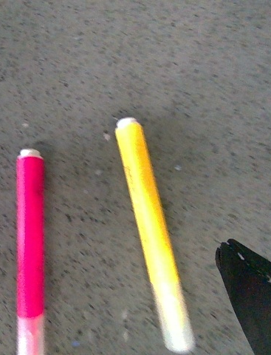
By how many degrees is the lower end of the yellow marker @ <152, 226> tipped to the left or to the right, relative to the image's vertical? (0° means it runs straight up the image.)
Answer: right by 14 degrees
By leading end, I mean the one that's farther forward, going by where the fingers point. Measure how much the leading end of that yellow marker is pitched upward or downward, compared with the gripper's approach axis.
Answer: up by 50 degrees
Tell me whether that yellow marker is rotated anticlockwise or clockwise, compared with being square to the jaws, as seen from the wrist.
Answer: anticlockwise
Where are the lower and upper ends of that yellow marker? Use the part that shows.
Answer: <182, 352> and <125, 118>
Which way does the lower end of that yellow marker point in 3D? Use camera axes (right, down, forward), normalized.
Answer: [0.23, 0.96, -0.13]
